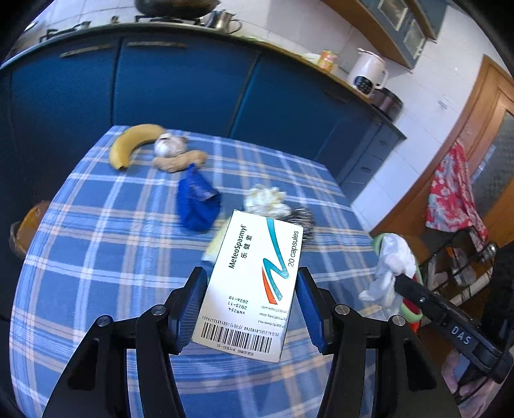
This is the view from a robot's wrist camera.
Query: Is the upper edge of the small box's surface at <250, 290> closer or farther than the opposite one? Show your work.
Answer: Normal (right, down, forward): x=0.06, y=-0.60, z=-0.80
Result: farther
